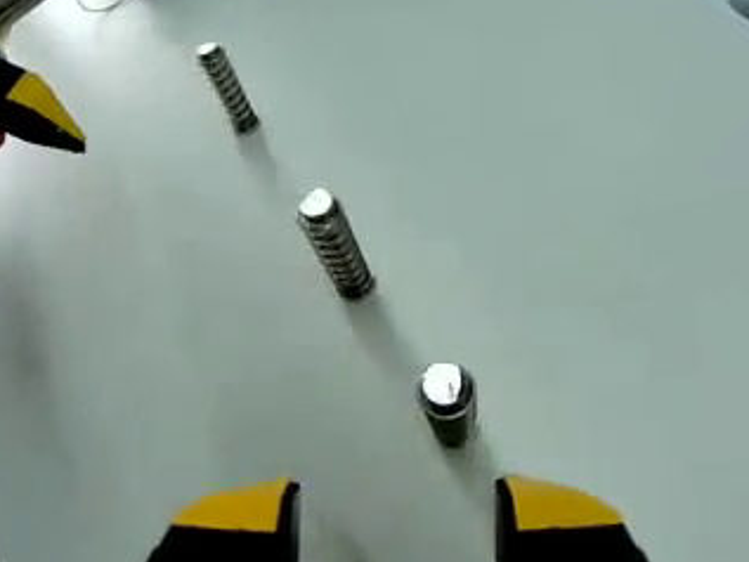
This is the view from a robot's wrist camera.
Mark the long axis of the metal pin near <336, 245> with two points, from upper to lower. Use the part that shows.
<309, 192> and <363, 297>
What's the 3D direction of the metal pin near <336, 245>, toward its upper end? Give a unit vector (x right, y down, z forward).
[-0.22, -0.49, -0.85]
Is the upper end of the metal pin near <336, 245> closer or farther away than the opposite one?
closer
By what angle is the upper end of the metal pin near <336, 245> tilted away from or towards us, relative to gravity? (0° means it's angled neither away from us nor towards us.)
2° away
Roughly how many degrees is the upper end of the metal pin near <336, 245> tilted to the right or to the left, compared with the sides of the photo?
27° left
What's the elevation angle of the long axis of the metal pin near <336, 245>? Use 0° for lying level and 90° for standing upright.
88°
